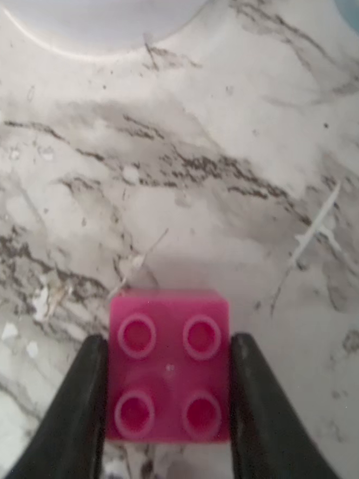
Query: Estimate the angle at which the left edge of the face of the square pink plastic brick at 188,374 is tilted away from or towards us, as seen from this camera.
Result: towards by 8°
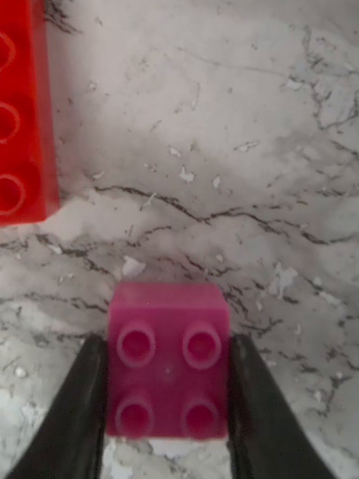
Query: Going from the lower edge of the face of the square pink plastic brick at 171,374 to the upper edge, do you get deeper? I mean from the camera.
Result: no
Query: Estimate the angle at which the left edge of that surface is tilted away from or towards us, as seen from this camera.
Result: towards by 3°
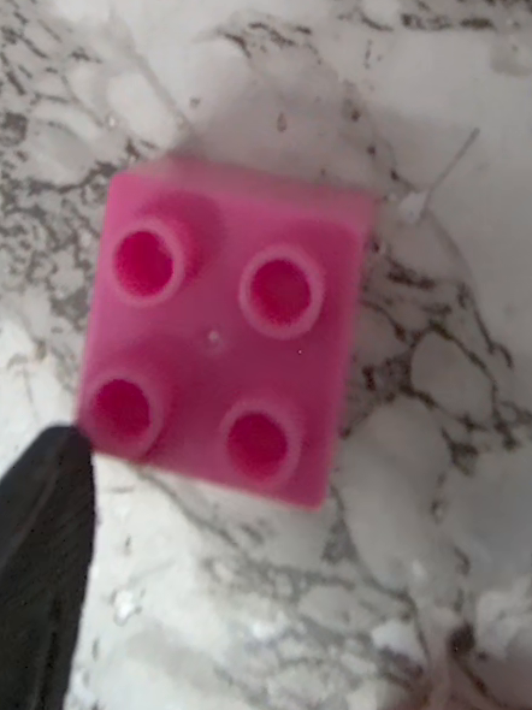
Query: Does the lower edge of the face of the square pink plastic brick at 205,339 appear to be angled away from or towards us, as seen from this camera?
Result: away
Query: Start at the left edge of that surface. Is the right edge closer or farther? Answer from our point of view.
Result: closer
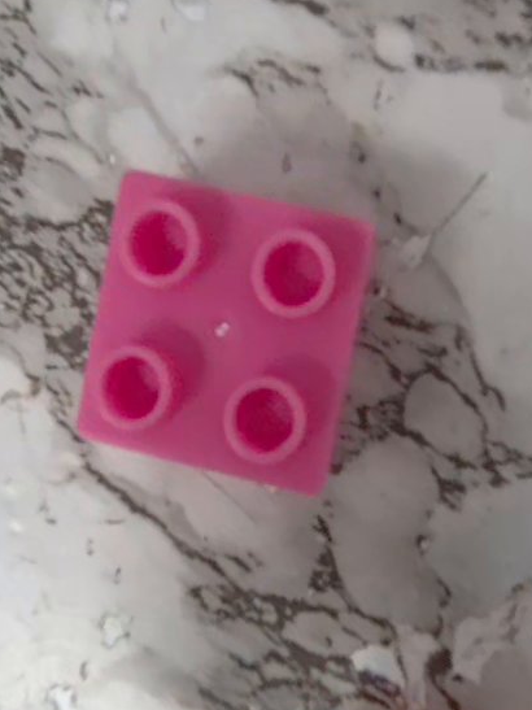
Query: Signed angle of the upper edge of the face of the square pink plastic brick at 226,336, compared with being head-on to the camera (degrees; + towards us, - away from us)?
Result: 2
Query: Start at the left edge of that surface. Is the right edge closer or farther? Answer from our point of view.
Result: closer
